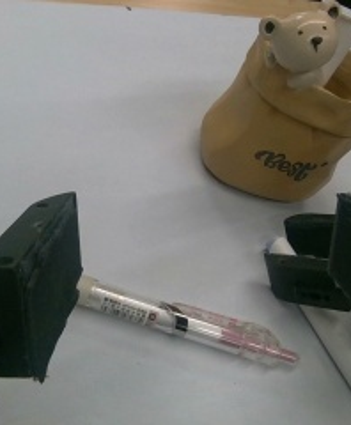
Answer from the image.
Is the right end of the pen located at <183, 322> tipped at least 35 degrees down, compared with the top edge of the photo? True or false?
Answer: False.
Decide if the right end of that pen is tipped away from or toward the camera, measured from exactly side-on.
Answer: Away.
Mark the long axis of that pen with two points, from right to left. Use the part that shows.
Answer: <297, 355> and <75, 290>
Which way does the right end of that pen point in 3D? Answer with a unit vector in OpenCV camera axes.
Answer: (0.94, 0.32, 0.16)
